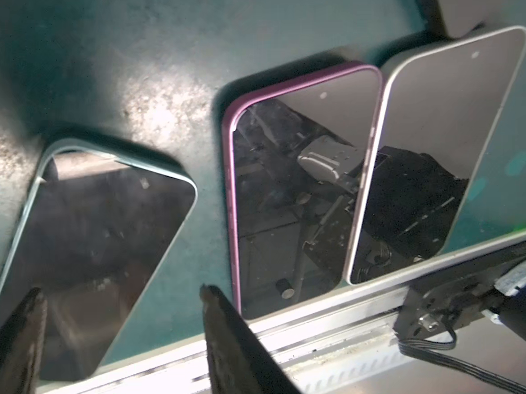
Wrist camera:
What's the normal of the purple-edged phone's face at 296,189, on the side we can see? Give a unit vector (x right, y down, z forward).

x=0.52, y=0.57, z=-0.63

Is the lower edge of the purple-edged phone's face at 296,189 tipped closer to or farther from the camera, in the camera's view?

Farther from the camera

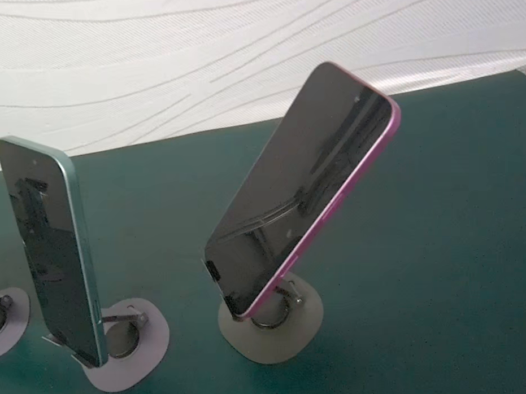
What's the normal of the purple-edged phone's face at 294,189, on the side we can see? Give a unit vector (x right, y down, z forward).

x=-0.69, y=-0.25, z=-0.68

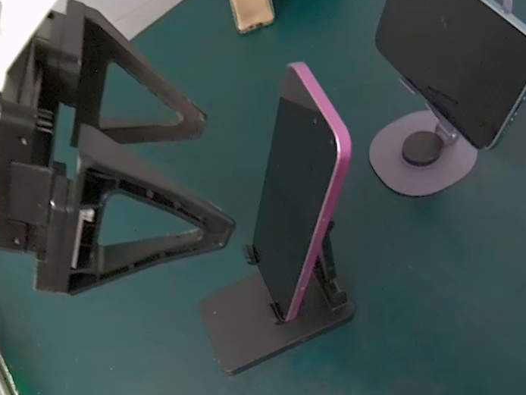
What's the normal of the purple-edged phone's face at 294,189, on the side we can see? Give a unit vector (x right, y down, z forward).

x=-0.92, y=0.13, z=-0.37

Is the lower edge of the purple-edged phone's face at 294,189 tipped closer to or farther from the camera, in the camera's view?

Farther from the camera

